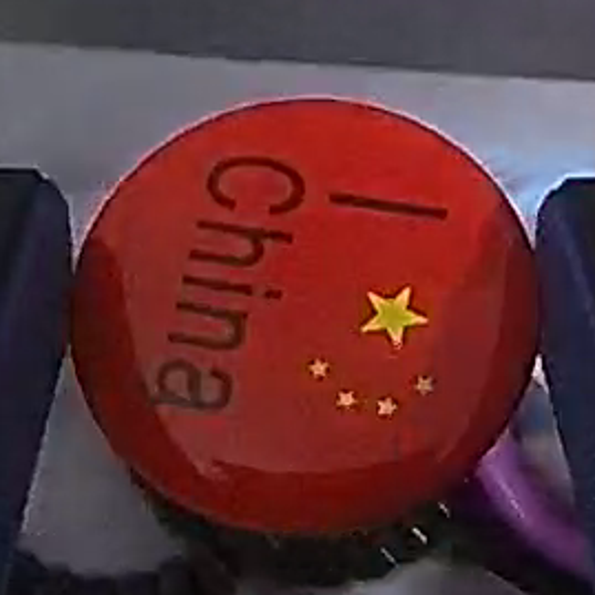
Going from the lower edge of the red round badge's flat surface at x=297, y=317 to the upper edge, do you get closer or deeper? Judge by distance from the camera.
deeper
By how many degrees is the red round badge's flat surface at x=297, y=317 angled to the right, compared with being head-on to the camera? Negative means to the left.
-6
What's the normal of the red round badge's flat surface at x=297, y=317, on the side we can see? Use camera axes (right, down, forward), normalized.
[-0.09, -0.43, -0.90]
